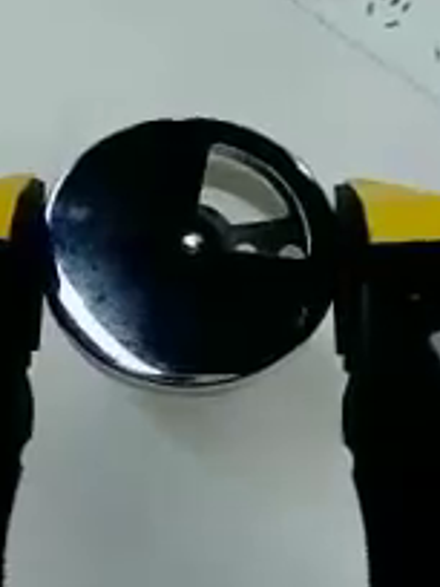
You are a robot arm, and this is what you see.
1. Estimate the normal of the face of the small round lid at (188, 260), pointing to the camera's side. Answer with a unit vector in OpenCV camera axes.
x=0.07, y=-0.21, z=-0.98
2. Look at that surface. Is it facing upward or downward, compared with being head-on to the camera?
up
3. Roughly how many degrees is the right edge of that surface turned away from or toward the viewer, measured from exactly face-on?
away by 1°
